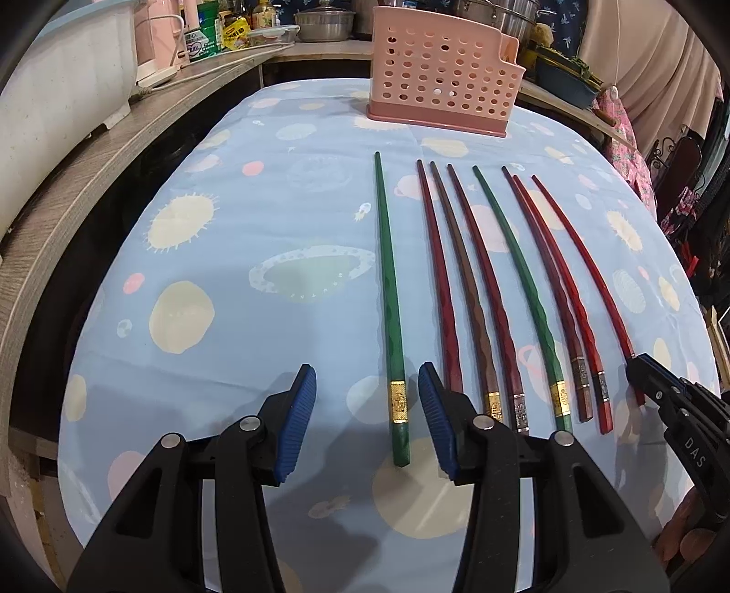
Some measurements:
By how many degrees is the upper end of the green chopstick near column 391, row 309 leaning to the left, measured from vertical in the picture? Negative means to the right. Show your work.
Ends: upper column 376, row 152; lower column 401, row 466
Result: 4

